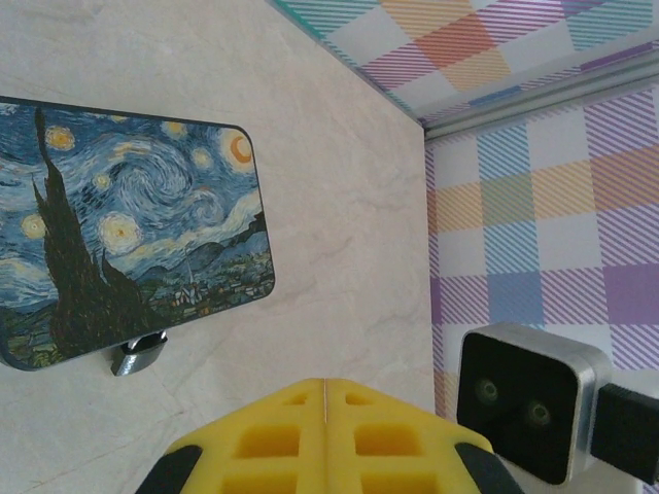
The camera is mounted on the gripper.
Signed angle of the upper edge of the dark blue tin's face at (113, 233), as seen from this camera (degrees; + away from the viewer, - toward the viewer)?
8
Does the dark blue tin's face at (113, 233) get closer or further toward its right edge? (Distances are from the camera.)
further
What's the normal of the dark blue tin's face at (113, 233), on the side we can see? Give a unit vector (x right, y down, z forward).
[0.79, -0.10, -0.61]
